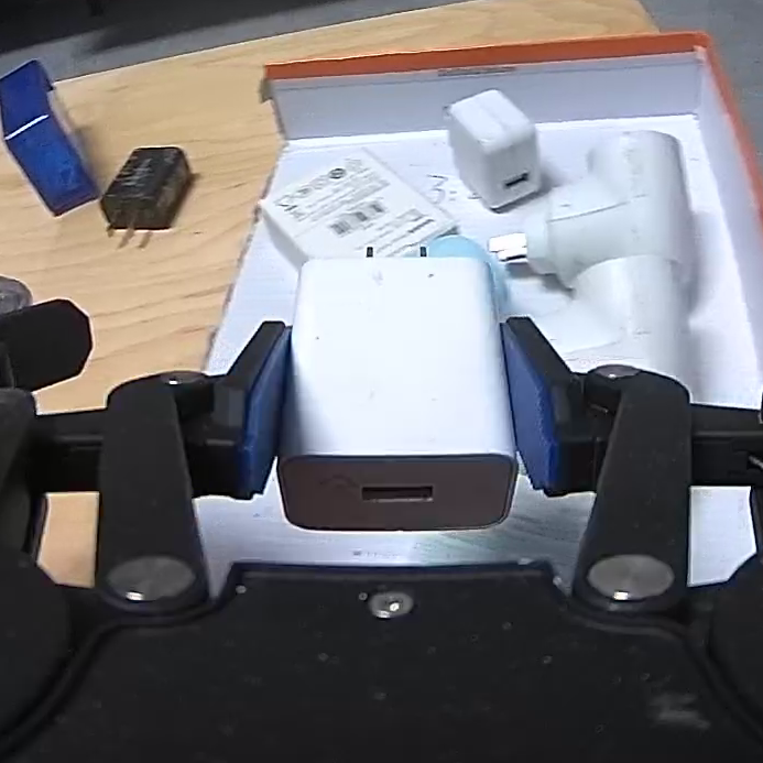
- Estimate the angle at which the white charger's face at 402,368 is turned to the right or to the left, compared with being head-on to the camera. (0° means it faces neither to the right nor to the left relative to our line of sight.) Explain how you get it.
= Normal (right, down, forward): (-0.02, -0.63, -0.78)
Result: 0 degrees
